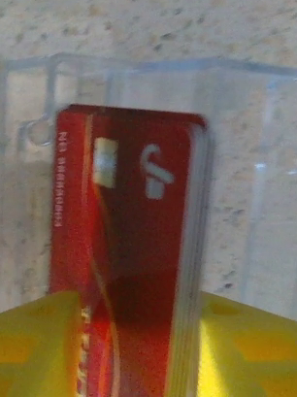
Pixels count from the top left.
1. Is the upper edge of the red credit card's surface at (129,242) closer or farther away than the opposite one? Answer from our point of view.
closer
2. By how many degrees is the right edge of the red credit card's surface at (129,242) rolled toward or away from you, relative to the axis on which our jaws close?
toward by 45 degrees
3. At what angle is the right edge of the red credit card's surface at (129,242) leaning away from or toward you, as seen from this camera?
toward by 46 degrees
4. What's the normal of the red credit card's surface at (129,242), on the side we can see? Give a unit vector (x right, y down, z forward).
(-0.67, 0.10, -0.73)
